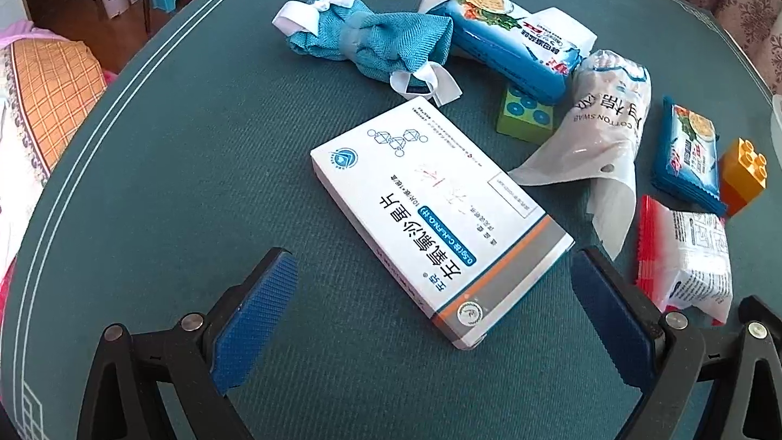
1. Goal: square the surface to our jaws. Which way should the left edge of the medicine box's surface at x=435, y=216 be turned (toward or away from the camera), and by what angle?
Turn it 7° away from the camera.
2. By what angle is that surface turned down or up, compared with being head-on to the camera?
26° up.
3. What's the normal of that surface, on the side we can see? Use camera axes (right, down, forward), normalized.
x=0.01, y=-0.43, z=-0.90
